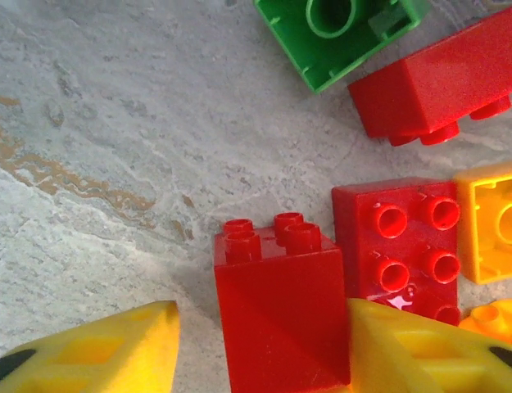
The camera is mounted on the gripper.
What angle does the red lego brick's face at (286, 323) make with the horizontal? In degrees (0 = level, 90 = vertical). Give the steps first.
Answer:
Normal (right, down, forward): [0.05, 0.13, -0.99]
Up: [0.12, 0.13, -0.98]
Result: 4 deg.
